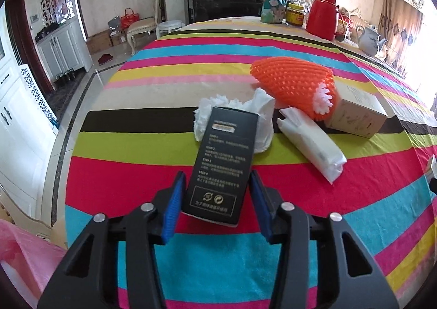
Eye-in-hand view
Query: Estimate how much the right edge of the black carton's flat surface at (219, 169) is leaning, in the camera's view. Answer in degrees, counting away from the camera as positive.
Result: -1
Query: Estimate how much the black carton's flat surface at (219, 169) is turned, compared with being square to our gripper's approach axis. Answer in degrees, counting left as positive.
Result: 3
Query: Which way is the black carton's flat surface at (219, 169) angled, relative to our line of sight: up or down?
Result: Up.
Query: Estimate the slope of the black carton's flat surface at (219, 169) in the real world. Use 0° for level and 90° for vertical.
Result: 15 deg.
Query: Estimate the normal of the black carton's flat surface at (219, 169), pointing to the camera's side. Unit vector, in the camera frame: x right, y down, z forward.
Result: (-0.02, -0.29, -0.96)
